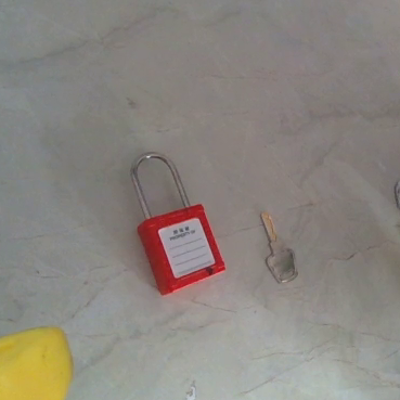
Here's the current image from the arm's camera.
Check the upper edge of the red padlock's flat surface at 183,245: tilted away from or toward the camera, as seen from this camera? Away.
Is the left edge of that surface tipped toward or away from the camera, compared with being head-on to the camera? Toward.
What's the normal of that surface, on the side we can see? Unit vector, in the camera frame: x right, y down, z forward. x=0.35, y=-0.28, z=-0.89
